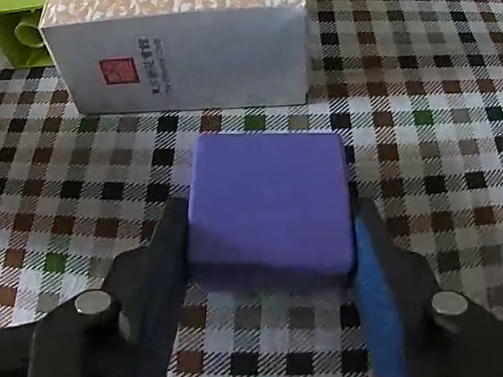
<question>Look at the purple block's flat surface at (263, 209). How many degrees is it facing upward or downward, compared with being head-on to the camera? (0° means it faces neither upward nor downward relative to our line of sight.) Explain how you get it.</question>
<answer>Normal (right, down, forward): (-0.04, -0.42, -0.91)
Result: Upward by 22 degrees.</answer>
